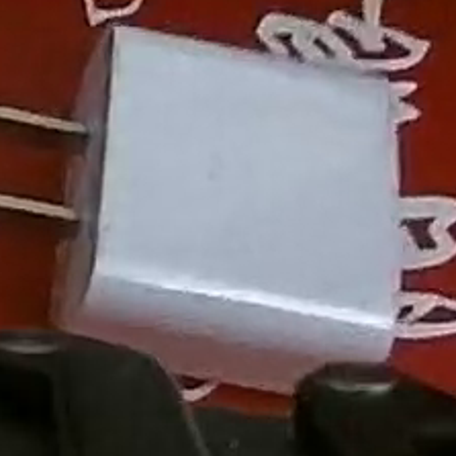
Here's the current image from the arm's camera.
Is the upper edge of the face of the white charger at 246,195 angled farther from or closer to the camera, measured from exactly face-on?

Farther.

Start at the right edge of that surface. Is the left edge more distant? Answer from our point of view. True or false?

False.

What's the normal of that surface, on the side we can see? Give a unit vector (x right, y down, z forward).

[0.30, -0.39, -0.87]

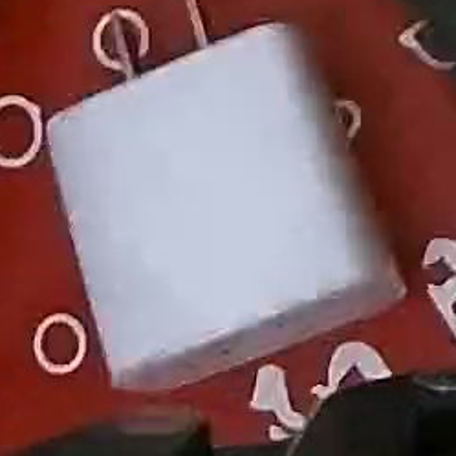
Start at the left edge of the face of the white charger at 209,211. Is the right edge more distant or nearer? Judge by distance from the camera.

Nearer.

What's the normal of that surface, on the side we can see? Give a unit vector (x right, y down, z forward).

[-0.40, -0.11, -0.91]

